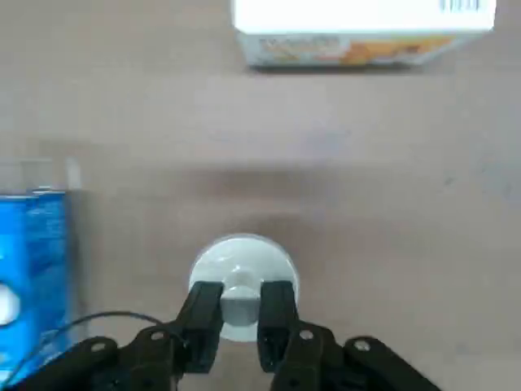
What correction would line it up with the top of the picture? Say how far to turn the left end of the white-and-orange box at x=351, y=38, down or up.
Turn it 3° up.
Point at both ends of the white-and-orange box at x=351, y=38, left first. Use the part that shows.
x=234, y=43 and x=492, y=31
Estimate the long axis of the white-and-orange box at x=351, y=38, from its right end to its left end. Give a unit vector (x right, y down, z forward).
[-0.99, 0.00, 0.12]
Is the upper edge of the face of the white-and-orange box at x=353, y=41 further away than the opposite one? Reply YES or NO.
NO
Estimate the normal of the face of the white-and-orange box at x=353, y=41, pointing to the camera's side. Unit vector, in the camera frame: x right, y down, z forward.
[0.01, 0.99, 0.15]
